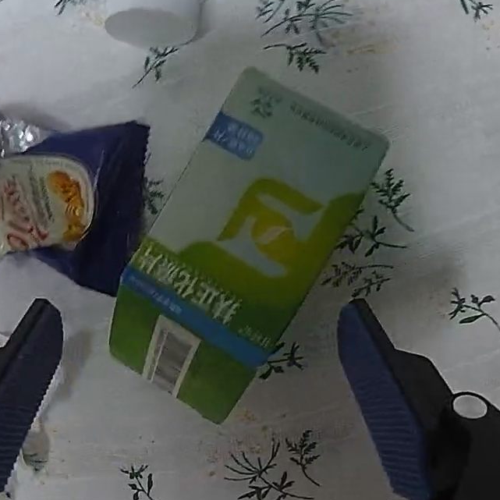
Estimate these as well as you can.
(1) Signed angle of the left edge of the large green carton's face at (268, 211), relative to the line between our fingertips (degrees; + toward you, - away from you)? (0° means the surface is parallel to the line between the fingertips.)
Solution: -5
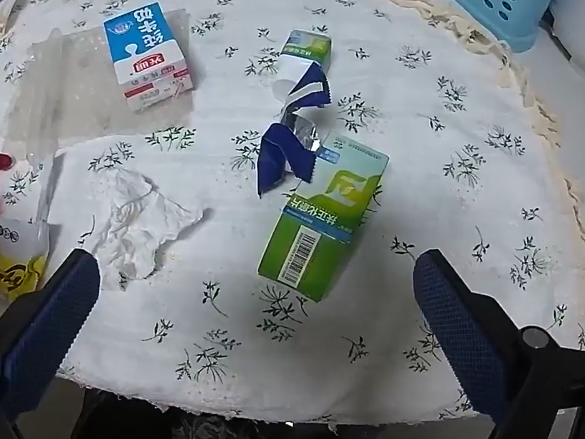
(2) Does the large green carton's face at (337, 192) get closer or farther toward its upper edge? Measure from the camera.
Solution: farther
